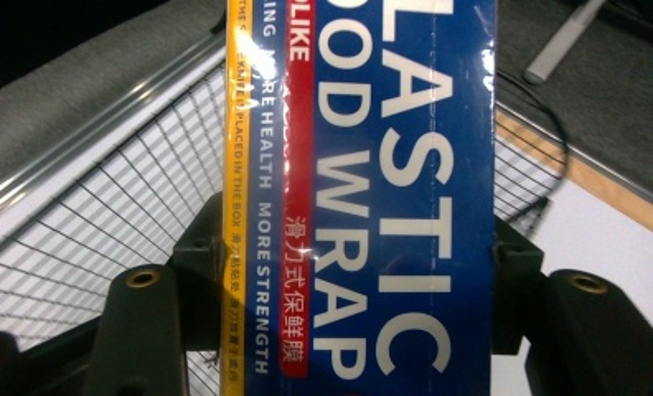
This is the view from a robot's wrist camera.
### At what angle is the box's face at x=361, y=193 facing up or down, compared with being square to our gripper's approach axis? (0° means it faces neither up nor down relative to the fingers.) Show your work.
Normal (right, down, forward): x=0.07, y=0.03, z=-1.00
Fingers: x=-0.07, y=-0.31, z=0.95
Result: 16 degrees up

